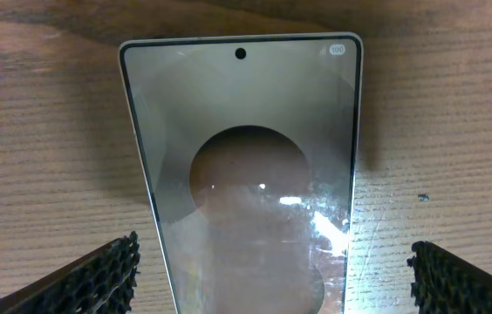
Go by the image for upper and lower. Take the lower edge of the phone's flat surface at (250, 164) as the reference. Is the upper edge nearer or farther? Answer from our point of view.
nearer
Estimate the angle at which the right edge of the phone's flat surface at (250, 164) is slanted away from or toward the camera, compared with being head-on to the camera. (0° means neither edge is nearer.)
toward by 2 deg
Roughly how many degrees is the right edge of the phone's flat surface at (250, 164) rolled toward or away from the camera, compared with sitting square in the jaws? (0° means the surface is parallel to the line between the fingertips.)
away by 4 deg
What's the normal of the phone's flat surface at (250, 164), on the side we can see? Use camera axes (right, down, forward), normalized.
x=-0.05, y=0.35, z=-0.94
